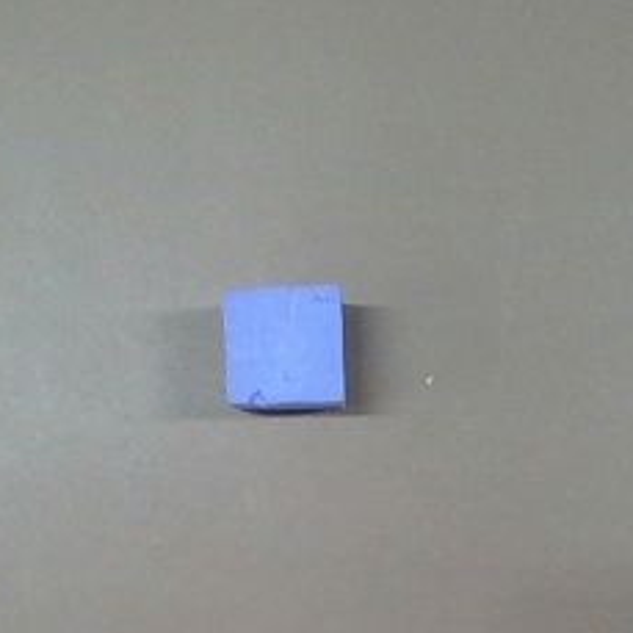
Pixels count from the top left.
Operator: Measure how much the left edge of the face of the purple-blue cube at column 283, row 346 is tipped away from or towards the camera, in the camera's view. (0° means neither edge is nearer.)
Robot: Towards by 1 deg
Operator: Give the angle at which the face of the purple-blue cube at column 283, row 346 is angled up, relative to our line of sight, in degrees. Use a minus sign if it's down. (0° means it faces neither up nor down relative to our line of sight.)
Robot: 8
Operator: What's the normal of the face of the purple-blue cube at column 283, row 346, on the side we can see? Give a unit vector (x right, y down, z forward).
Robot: (0.05, -0.16, -0.99)
